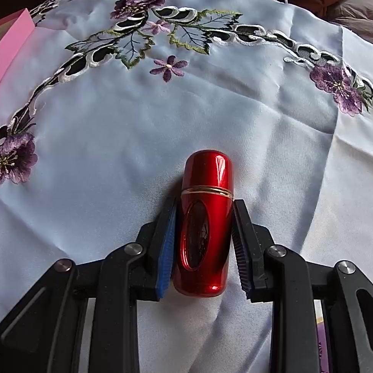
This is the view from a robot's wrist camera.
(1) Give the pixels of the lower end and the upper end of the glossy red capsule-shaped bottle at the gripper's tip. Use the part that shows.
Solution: (200,297) and (211,150)
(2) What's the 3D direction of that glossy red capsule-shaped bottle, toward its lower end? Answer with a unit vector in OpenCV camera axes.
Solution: [-0.10, 0.98, -0.18]
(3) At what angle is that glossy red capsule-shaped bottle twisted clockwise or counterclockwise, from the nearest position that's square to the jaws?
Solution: 5° clockwise
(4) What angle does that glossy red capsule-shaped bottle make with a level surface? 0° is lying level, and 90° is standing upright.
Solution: 8°
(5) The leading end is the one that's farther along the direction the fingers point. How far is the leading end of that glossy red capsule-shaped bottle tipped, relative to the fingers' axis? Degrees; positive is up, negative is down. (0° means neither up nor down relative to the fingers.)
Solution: 54
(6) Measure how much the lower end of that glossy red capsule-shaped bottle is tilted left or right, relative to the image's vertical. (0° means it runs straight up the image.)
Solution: 4° left
